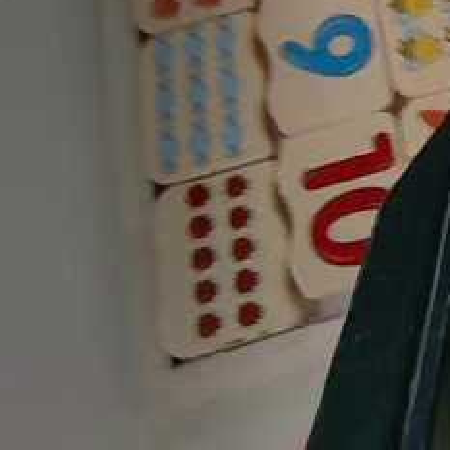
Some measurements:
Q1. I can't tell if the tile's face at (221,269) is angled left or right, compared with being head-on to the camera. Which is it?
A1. Left

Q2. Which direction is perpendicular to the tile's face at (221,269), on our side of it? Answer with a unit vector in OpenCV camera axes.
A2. x=-0.44, y=-0.05, z=-0.90

